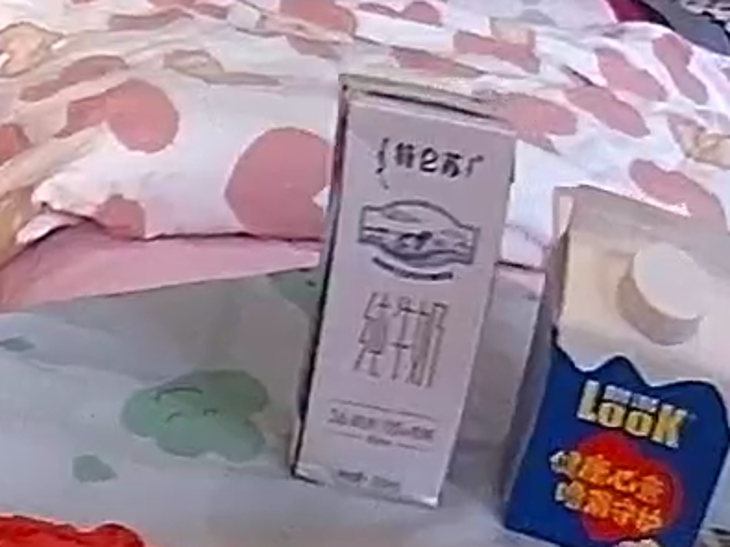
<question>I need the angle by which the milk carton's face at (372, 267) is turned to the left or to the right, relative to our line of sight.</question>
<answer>To the right by 4 degrees.</answer>
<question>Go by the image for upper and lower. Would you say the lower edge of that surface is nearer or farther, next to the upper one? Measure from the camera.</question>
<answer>Farther.</answer>
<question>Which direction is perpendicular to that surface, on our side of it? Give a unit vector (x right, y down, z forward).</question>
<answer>(0.06, 0.37, -0.93)</answer>
